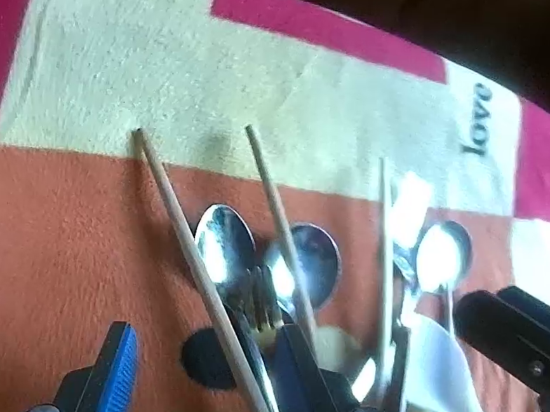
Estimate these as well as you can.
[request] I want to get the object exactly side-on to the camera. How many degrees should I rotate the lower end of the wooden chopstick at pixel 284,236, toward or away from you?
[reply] Turn it away from me by 19 deg
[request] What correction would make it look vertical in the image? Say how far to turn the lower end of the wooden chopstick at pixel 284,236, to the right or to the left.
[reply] Turn it left by 16 deg
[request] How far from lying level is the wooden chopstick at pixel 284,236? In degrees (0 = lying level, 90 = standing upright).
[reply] 2 deg
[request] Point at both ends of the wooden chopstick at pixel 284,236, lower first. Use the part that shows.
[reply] 315,349 and 249,124
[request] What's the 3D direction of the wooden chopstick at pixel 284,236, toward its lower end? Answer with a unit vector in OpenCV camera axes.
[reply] (0.27, 0.89, -0.37)
